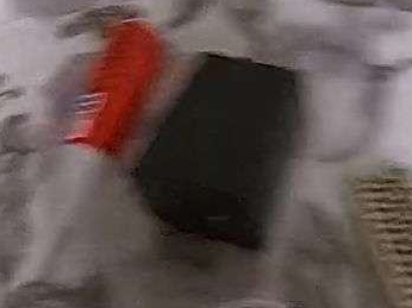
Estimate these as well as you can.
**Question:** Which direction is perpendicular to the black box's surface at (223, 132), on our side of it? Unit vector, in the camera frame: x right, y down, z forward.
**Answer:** (-0.19, -0.58, -0.79)

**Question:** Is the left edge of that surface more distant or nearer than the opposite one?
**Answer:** More distant.

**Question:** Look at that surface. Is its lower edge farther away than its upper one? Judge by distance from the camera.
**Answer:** No.

